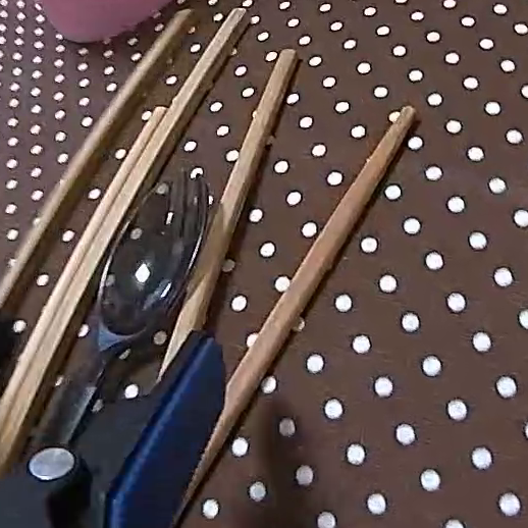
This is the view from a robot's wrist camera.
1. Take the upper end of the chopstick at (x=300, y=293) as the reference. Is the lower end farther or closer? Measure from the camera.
Closer
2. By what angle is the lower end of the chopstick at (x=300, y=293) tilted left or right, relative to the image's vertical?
Left by 31°
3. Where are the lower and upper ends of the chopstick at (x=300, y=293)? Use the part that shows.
(x=192, y=479) and (x=413, y=107)
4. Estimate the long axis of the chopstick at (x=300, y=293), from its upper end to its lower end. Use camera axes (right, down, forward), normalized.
[-0.52, 0.82, -0.24]
